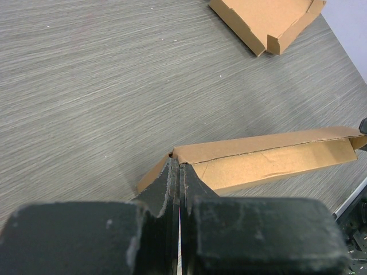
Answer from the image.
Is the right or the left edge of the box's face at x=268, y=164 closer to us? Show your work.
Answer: Normal (right, down, forward): x=0.37, y=-0.21, z=-0.90
Result: The left edge
